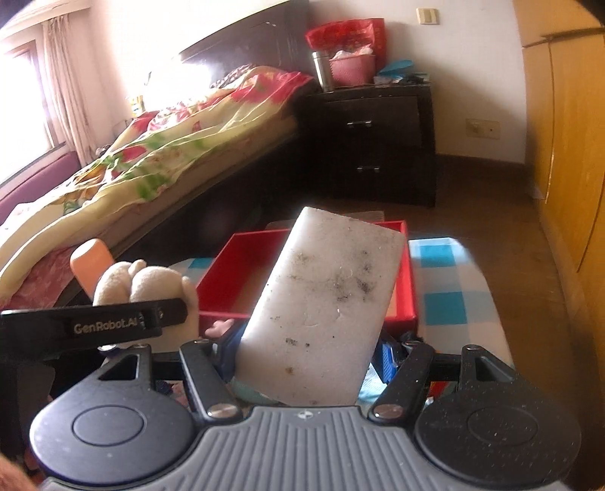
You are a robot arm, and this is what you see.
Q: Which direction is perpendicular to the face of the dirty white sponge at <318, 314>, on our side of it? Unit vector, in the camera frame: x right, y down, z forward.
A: (-0.08, -0.47, -0.88)
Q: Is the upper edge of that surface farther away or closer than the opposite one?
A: Farther away.
